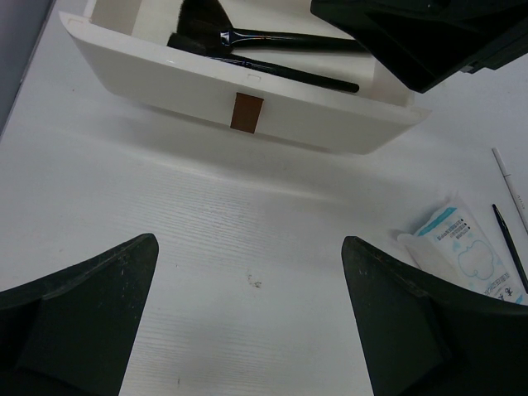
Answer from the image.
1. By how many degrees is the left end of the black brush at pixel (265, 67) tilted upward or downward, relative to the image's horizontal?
14 deg up
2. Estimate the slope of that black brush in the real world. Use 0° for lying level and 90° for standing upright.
1 deg
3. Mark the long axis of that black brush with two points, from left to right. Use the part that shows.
(167, 42) and (358, 91)
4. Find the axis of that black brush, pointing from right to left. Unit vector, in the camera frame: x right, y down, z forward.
[-0.97, -0.19, -0.14]
